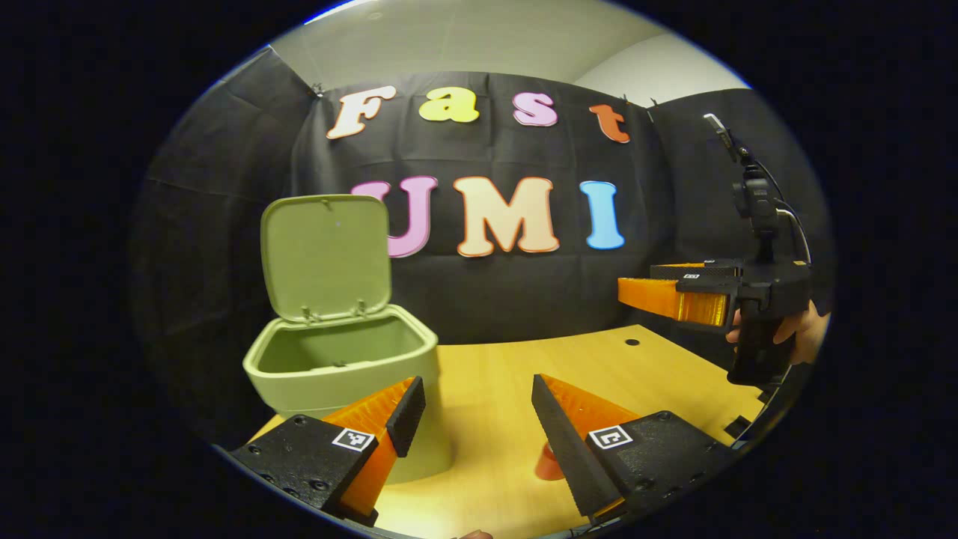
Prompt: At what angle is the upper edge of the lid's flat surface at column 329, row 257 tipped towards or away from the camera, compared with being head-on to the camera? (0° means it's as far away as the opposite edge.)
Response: towards the camera by 8°

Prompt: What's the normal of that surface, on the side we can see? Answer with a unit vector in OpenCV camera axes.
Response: [0.57, 0.19, -0.80]

